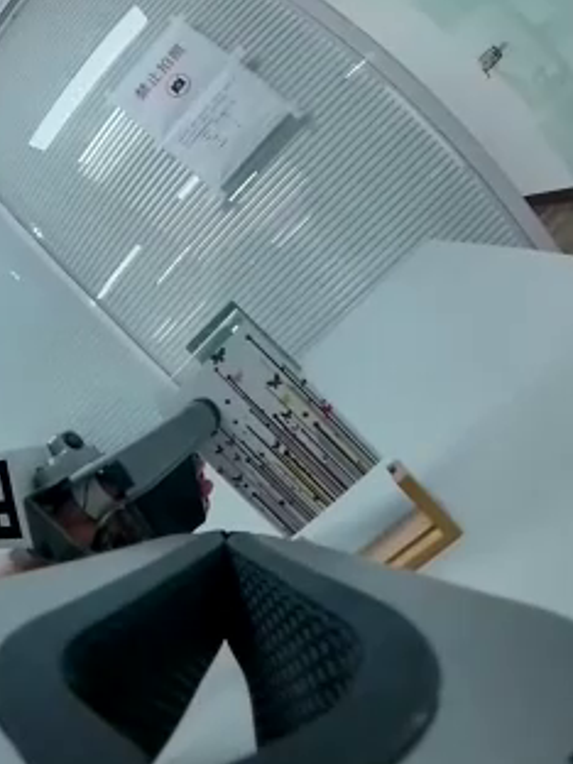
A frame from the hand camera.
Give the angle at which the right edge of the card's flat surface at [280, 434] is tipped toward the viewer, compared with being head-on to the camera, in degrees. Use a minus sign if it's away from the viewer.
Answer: 2
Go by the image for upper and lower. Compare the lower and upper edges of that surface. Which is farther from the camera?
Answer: the lower edge
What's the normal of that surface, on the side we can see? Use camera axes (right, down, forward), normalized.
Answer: (-0.02, 0.11, -0.99)
